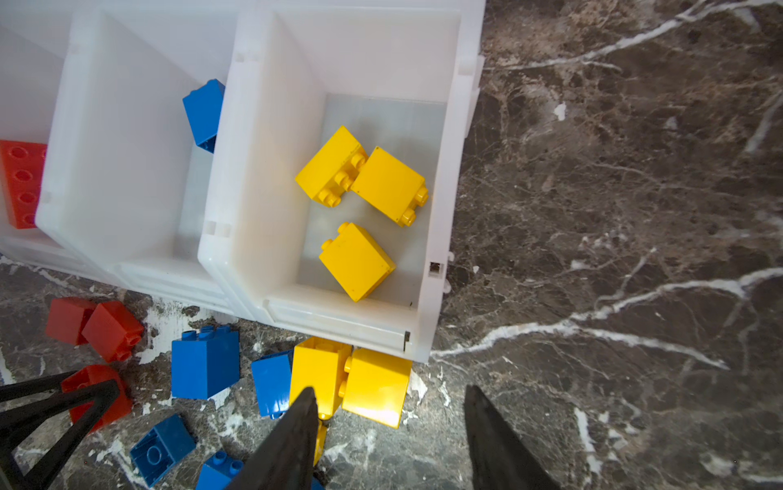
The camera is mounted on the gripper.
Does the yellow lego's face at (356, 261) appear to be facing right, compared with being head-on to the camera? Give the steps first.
Normal (right, down, forward): x=-0.15, y=-0.05, z=-0.99
Result: no
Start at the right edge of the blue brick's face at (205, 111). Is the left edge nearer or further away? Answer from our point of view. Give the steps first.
Normal (right, down, forward): x=-0.16, y=-0.06, z=-0.99
Result: further away
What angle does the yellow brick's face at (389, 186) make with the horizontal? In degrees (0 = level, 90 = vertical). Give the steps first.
Normal (right, down, forward): x=-0.16, y=-0.04, z=-0.99
Up: x=-0.17, y=-0.05, z=-0.98
Result: 1 degree
